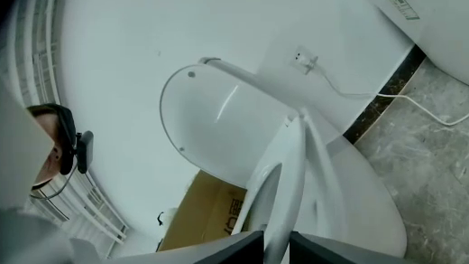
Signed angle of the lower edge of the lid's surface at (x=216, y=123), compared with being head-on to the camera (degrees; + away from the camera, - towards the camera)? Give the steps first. Normal (right, down, forward): (-0.37, 0.40, -0.84)
Result: 24
